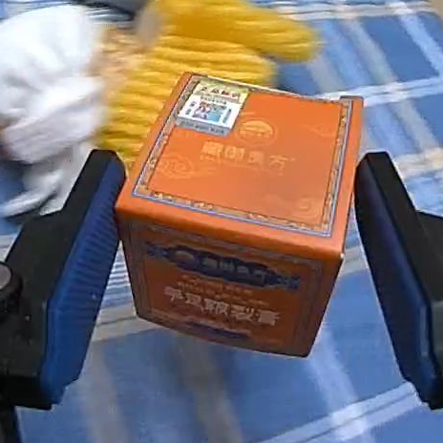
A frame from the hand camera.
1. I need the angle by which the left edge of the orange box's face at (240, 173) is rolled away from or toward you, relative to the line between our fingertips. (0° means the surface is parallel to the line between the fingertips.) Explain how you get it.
Normal (right, down, forward): (0.04, -0.52, -0.85)
Line between the fingertips: (1.00, 0.01, -0.03)
Result: Toward by 3 degrees.
